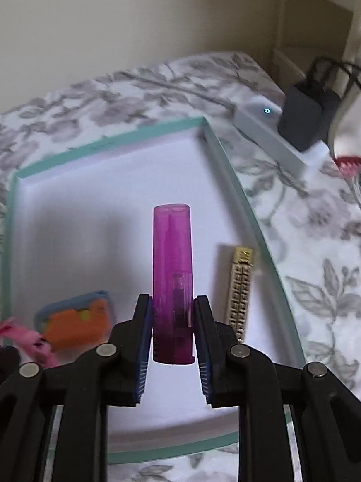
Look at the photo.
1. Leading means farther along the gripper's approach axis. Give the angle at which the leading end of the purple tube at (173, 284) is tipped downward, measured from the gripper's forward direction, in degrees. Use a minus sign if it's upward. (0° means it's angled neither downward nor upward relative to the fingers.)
-58
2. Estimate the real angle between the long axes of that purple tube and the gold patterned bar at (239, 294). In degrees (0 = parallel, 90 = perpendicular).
13 deg
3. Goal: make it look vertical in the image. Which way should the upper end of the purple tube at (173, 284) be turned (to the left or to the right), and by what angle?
0 deg
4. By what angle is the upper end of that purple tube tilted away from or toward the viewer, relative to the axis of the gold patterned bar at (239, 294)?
Toward by 8 deg
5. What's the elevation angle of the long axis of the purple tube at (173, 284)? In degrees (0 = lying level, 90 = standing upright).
8 deg
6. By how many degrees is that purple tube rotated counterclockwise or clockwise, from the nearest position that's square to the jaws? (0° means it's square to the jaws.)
0 deg
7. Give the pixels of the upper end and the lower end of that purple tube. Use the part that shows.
(172, 204) and (173, 365)
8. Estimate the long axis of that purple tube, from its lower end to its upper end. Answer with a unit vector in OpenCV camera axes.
[-0.01, -0.96, 0.28]
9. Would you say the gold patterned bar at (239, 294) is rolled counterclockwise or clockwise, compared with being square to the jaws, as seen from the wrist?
CW
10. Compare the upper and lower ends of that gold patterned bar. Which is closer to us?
Lower
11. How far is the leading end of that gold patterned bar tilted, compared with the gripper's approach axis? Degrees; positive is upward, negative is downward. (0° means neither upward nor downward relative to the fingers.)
50
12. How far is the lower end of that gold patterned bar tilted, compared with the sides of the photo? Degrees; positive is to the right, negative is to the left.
-5
